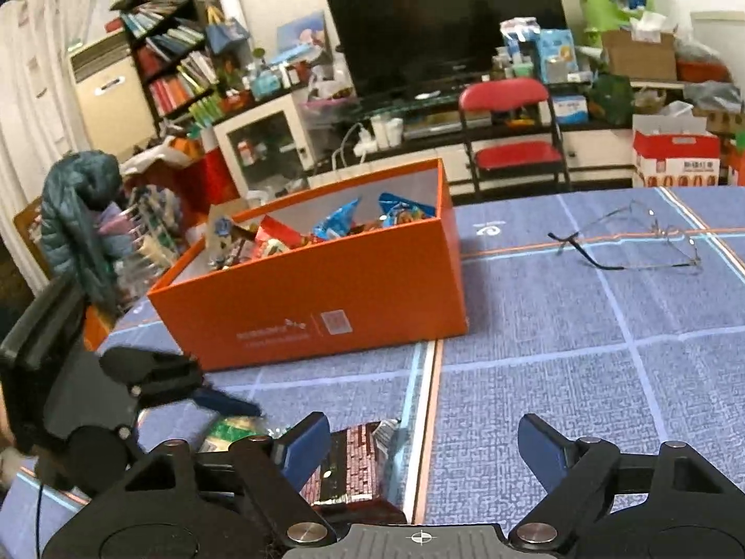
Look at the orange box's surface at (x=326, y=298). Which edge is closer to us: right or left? the right edge
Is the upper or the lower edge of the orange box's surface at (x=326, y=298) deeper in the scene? the lower edge
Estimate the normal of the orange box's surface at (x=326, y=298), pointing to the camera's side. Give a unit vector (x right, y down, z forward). (-0.15, 0.53, -0.83)
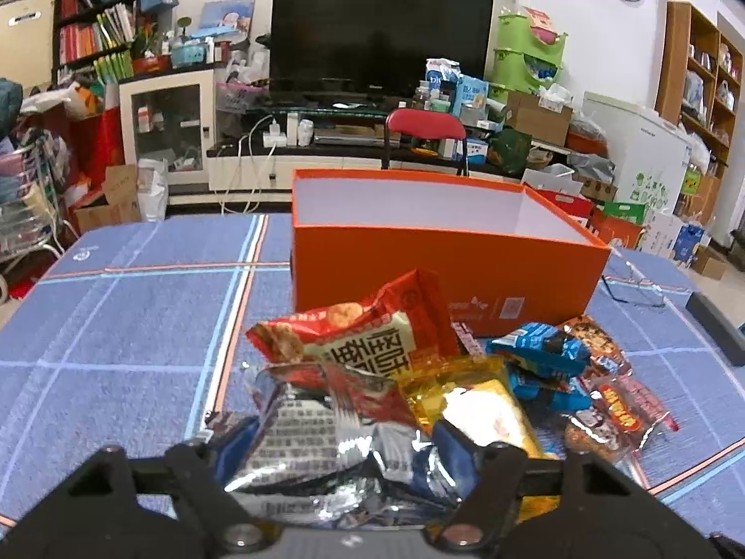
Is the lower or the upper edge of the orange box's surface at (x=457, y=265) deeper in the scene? the lower edge
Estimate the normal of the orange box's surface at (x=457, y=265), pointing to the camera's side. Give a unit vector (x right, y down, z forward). (0.18, 0.52, -0.84)
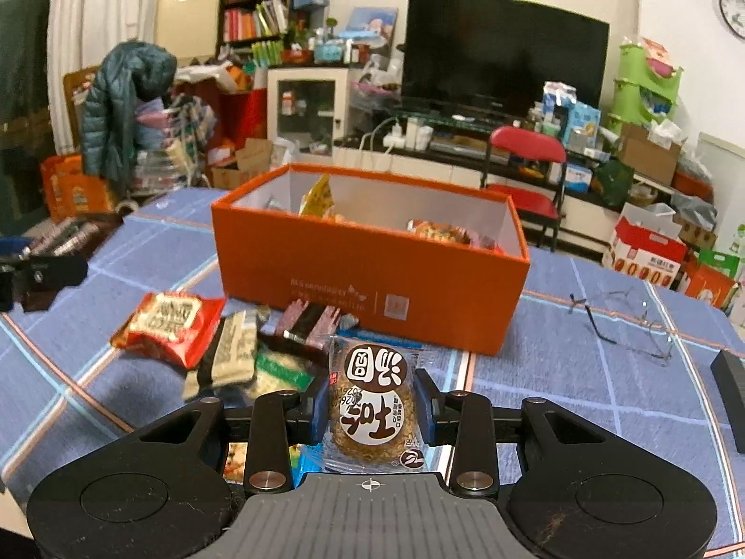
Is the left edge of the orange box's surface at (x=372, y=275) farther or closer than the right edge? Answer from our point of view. farther
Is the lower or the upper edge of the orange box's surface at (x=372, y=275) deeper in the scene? the lower edge
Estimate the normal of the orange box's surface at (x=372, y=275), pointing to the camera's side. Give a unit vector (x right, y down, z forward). (-0.25, 0.52, -0.82)
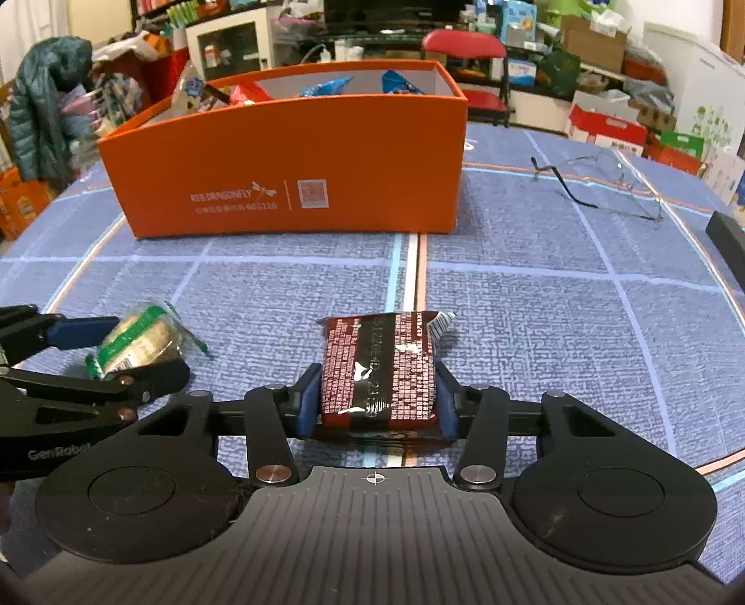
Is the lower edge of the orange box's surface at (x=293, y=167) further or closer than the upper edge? further
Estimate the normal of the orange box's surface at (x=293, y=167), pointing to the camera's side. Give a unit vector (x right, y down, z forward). (-0.06, 0.74, -0.67)
